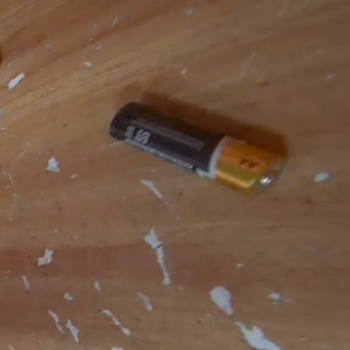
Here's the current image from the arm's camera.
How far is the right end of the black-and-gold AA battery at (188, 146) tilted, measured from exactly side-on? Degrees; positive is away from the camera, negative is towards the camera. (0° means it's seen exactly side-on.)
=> -22
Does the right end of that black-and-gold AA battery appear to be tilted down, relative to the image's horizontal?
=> yes
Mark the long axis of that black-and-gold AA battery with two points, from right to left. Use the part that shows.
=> (275, 180) and (114, 116)
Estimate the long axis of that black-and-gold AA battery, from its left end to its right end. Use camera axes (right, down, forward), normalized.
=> [0.80, 0.47, -0.37]
